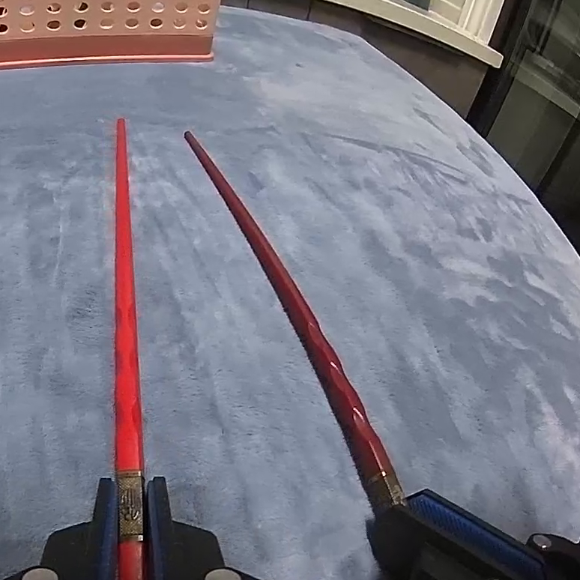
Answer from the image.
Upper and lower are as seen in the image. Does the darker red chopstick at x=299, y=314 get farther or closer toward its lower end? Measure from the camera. Closer
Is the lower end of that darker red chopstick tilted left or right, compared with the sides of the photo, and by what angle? 28 degrees right
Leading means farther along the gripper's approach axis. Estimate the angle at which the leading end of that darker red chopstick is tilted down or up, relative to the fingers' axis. 43 degrees up
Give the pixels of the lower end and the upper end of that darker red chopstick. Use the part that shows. x=390, y=508 and x=186, y=133
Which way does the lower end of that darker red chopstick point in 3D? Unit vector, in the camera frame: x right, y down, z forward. x=0.42, y=0.74, z=-0.53
